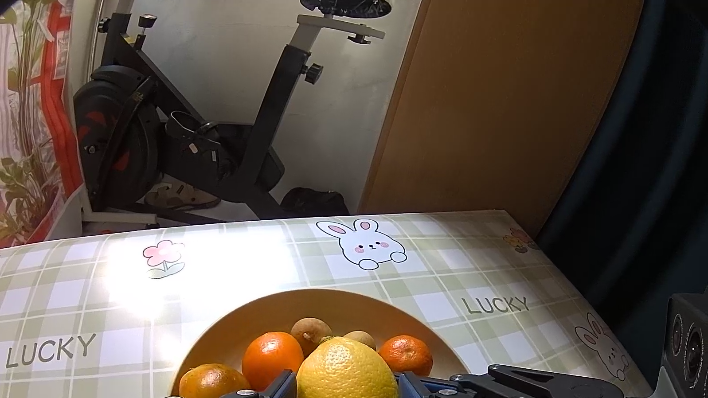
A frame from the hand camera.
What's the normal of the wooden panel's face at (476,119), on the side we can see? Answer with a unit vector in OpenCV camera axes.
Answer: (-0.11, 0.46, -0.88)
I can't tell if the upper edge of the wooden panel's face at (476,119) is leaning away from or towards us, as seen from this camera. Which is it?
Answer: Towards.
